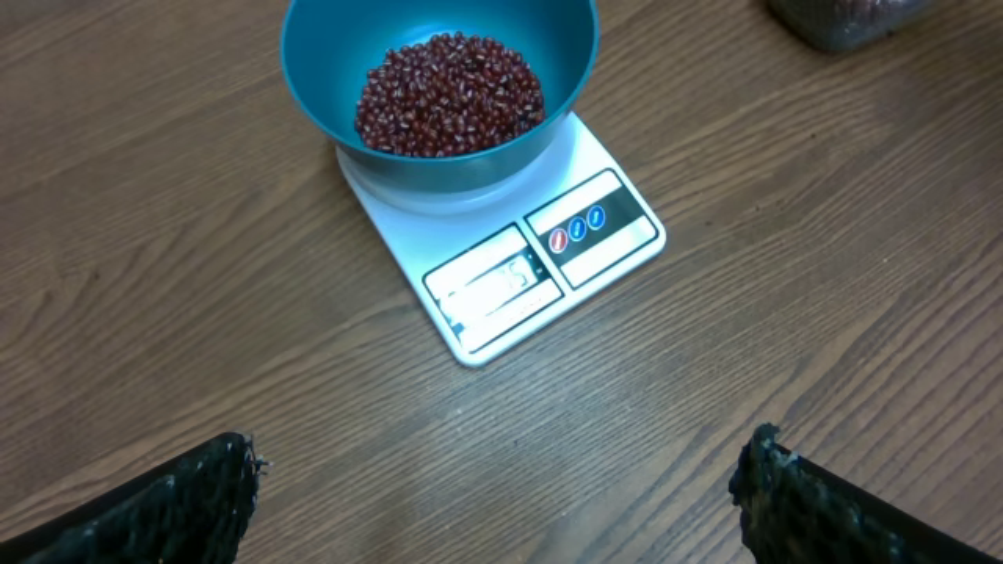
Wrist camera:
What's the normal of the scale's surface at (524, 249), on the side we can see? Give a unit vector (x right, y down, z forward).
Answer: x=0.03, y=-0.27, z=-0.96
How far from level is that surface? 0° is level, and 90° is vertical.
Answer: 6°
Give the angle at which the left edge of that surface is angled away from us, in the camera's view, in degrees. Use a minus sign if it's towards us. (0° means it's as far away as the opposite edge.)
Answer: -4
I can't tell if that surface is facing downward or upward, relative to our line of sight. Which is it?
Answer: Upward
